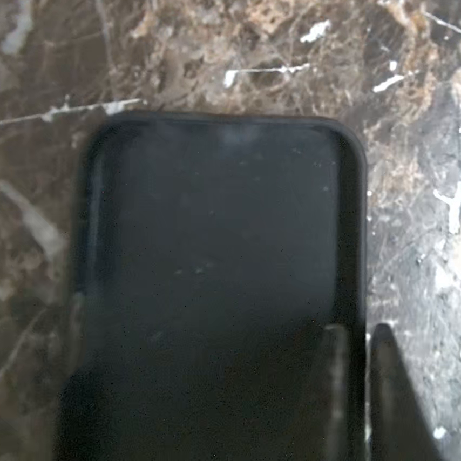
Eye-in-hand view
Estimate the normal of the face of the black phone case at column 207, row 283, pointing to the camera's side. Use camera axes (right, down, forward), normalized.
(-0.19, 0.13, -0.97)
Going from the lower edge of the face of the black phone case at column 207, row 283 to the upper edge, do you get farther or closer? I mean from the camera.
Closer
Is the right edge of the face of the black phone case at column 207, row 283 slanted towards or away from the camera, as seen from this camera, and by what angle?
14 degrees towards the camera
